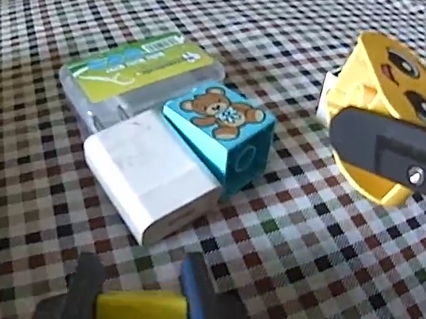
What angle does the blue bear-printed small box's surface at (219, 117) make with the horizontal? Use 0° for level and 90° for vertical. 1 degree
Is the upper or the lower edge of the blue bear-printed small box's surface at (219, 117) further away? the upper edge
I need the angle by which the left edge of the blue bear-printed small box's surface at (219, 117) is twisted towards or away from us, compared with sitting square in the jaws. 4 degrees away from us
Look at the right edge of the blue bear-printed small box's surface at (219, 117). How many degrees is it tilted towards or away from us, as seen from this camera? 7 degrees away from us
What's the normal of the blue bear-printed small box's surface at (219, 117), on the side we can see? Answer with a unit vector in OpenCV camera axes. [0.07, -0.71, -0.70]
